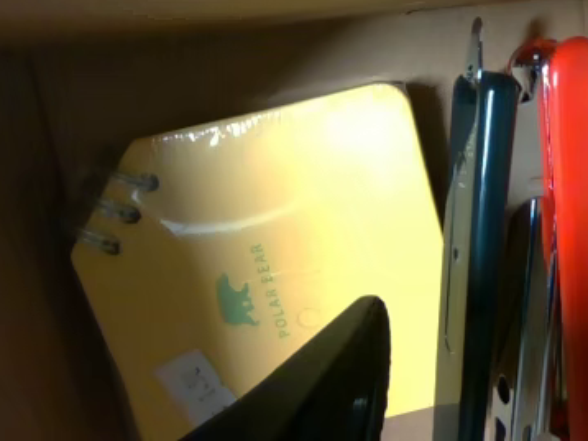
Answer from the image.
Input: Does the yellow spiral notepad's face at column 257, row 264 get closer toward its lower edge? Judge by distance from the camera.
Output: no
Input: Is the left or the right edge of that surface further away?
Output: left
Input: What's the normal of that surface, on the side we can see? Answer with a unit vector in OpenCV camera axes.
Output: (-0.28, 0.29, -0.91)
